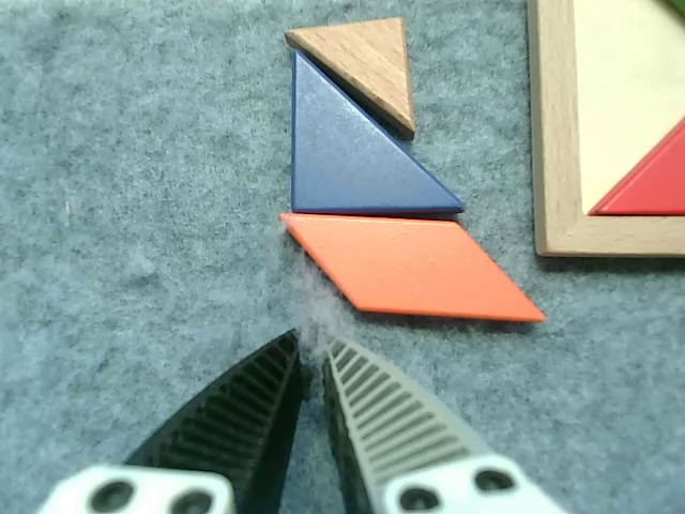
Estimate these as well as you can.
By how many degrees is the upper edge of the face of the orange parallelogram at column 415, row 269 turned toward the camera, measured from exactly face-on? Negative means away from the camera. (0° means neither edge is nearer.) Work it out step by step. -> Normal (right, down, forward): x=-0.05, y=-0.14, z=-0.99
Result: -6
